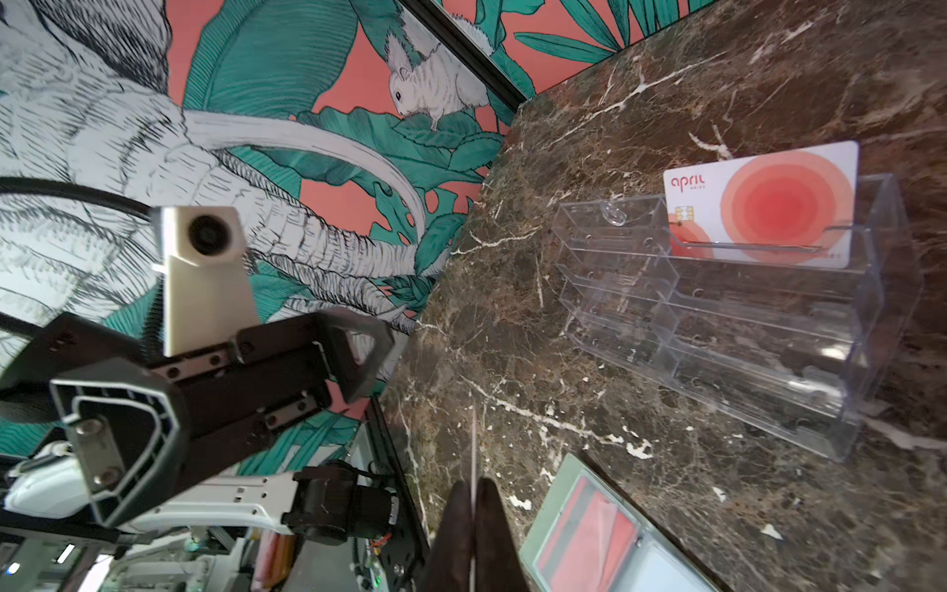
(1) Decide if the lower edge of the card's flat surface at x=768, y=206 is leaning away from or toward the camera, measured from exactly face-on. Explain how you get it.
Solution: Normal (right, down, forward): (-0.84, 0.42, -0.34)
Result: Away
